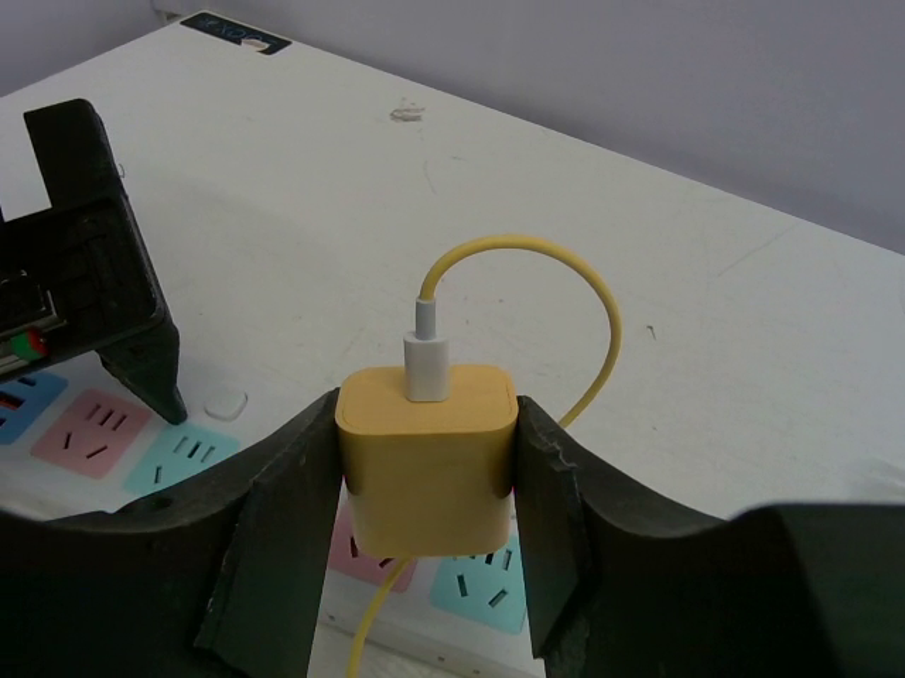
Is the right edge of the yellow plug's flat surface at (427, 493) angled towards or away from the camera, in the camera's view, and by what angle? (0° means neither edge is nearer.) 2 degrees towards
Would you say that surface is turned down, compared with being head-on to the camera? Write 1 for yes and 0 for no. 1
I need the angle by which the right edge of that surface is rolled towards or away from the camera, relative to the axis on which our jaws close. 1 degree away
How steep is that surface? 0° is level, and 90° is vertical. 70 degrees
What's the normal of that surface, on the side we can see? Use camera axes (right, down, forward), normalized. x=0.01, y=0.51, z=-0.86
